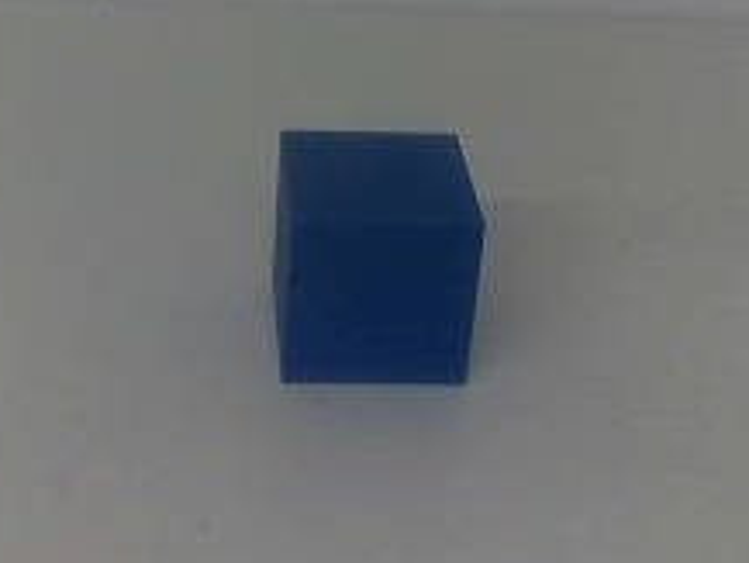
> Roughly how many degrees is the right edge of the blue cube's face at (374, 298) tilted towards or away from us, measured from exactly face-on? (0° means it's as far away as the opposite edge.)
Away by 5°.
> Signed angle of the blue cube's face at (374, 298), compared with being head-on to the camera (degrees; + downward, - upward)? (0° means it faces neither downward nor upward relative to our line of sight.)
40
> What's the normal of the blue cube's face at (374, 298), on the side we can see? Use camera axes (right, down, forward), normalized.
(0.07, 0.63, -0.77)
